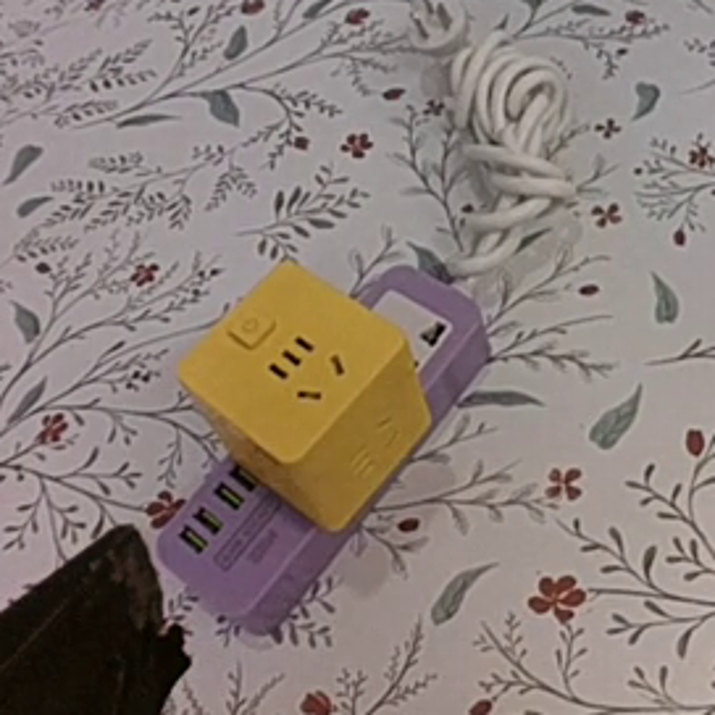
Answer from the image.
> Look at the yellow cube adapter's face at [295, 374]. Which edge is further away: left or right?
Left
